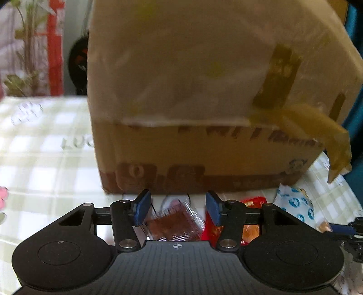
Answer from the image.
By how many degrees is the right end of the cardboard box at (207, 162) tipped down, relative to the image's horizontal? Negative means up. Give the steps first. Ends: right (322, 160); left (90, 161)
Result: 0
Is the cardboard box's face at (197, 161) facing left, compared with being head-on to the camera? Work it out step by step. Normal (right, down, forward): [0.16, 0.70, -0.70]
Result: No.
